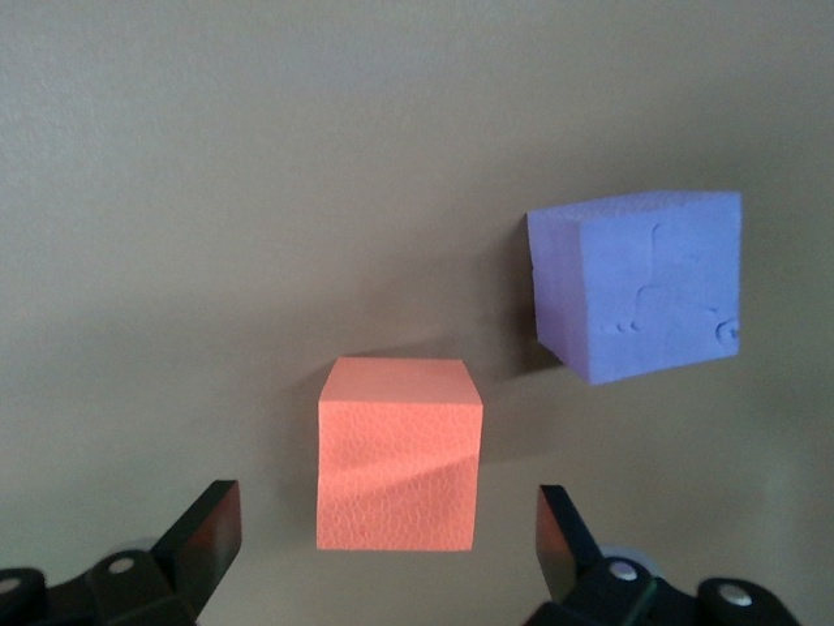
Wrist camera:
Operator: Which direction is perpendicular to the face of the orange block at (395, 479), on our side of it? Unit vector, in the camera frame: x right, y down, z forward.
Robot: x=0.07, y=0.22, z=-0.97
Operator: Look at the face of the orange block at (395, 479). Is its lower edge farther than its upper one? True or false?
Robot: True
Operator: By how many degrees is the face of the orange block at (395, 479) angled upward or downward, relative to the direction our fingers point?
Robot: Downward by 8 degrees
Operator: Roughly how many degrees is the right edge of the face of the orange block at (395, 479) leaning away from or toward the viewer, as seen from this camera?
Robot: Away from the viewer by 2 degrees
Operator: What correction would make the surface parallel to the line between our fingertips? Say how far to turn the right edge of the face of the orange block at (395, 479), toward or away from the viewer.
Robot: Turn it toward the viewer by 5 degrees
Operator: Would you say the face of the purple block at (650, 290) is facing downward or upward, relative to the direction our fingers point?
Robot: Downward
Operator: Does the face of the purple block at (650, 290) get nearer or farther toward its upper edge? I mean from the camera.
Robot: Nearer
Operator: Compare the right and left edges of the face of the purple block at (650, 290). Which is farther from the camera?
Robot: The right edge
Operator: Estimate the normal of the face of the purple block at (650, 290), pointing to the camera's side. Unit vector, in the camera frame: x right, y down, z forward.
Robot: x=0.08, y=0.26, z=-0.96
